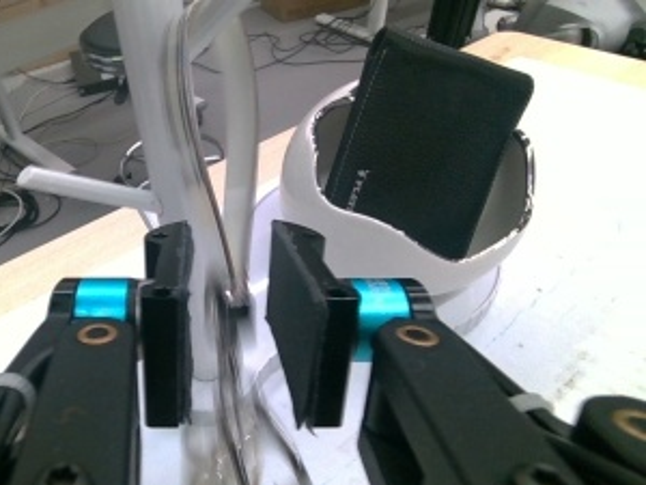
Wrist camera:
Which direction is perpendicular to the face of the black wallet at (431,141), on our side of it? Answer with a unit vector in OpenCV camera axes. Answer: (0.37, 0.28, -0.89)
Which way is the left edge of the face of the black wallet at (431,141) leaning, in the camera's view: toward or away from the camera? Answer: toward
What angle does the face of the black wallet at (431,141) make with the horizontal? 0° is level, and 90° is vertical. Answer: 66 degrees
